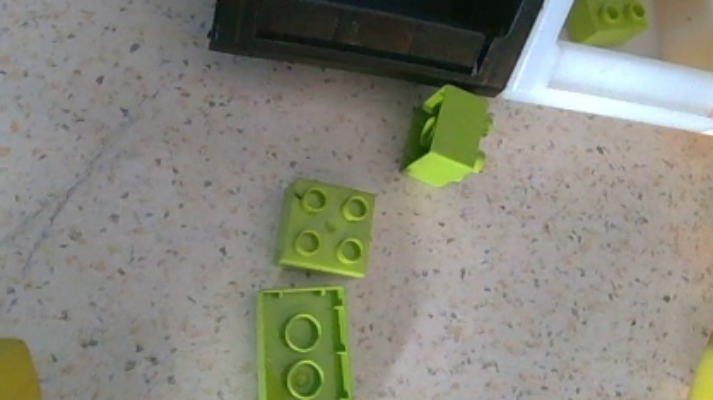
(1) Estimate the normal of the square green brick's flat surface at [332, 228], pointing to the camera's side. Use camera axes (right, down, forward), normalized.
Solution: x=0.27, y=-0.19, z=-0.94
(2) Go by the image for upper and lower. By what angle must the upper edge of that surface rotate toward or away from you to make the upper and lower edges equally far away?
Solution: turn it toward me by 9 degrees
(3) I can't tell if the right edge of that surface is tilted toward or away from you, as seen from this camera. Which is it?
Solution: away from me
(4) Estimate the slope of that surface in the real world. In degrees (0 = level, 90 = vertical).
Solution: 3 degrees
